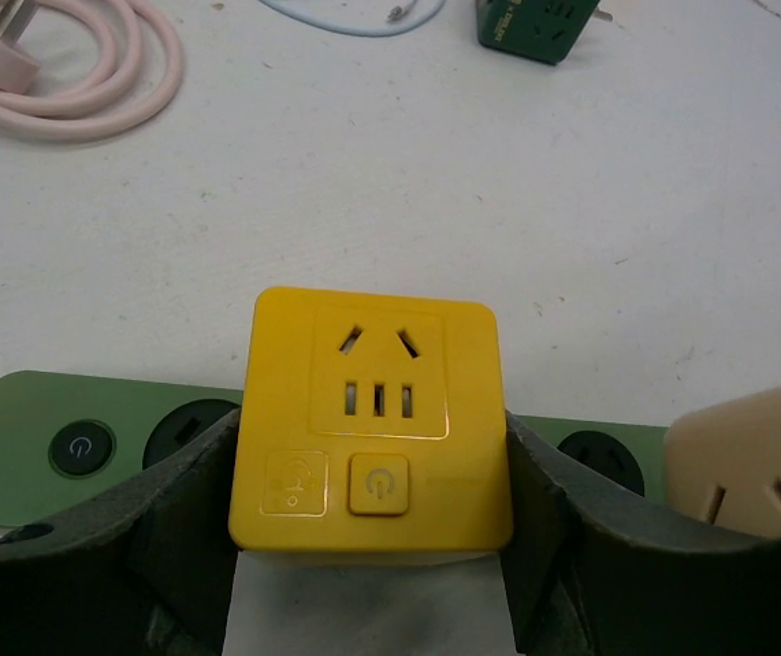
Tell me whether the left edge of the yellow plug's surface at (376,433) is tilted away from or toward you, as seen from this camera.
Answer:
Toward
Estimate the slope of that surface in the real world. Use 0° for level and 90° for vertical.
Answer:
3°
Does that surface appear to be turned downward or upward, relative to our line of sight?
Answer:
Up
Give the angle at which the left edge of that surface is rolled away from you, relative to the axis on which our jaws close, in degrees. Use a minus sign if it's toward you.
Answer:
-10
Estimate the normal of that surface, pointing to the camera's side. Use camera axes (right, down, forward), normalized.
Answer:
(0.17, -0.43, -0.89)
